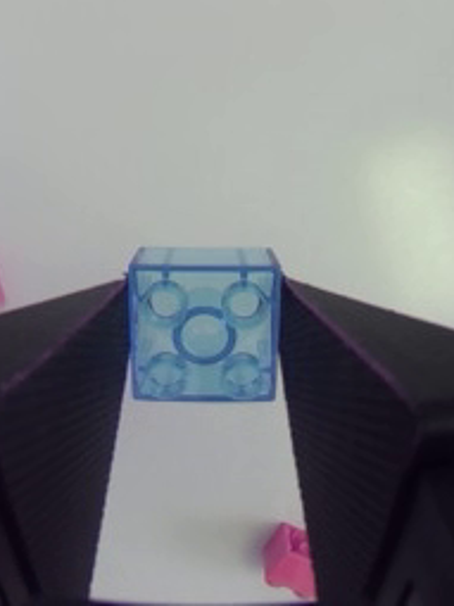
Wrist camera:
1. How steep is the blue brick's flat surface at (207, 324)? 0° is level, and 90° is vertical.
8 degrees
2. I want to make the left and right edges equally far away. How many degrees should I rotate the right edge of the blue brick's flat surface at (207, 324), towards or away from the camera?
turn it away from the camera by 3 degrees
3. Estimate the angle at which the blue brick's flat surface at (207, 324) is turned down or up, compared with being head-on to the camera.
down by 14 degrees
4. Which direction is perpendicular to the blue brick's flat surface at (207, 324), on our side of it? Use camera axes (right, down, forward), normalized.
[-0.02, 0.20, -0.98]
